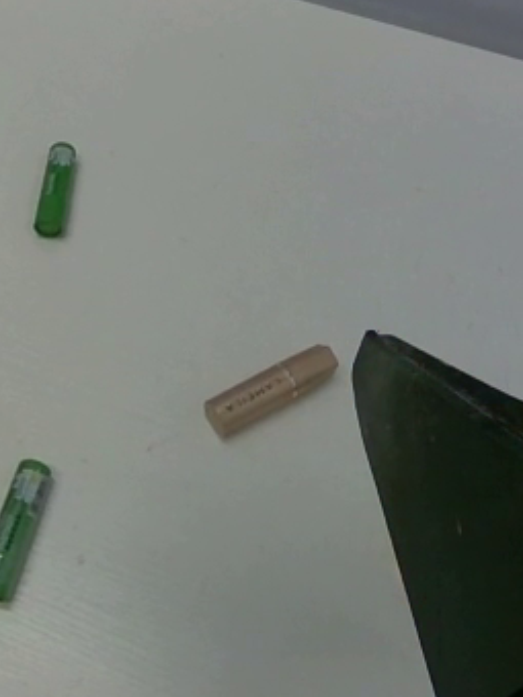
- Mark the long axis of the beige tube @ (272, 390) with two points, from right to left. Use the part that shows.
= (336, 356) and (209, 423)
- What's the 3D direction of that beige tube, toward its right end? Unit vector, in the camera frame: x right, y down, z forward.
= (0.82, -0.43, 0.37)
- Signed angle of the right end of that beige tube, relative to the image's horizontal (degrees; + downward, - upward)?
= -28
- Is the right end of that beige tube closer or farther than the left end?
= farther
